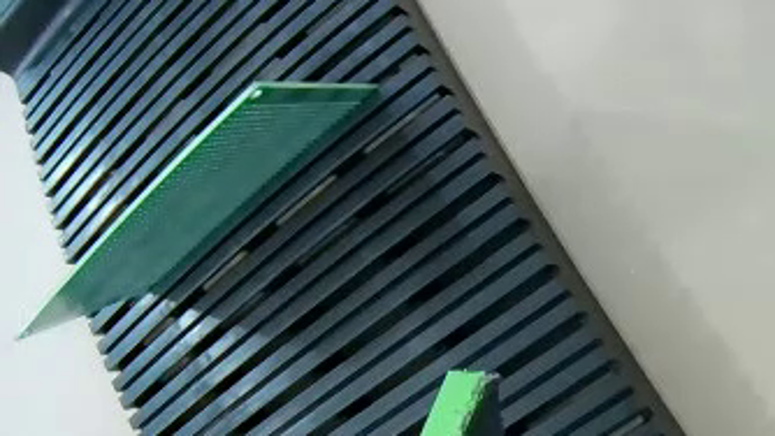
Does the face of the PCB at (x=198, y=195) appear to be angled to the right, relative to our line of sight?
yes

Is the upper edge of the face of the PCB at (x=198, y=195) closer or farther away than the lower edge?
closer

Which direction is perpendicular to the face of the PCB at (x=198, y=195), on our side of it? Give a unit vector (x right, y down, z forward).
(0.55, 0.83, -0.14)

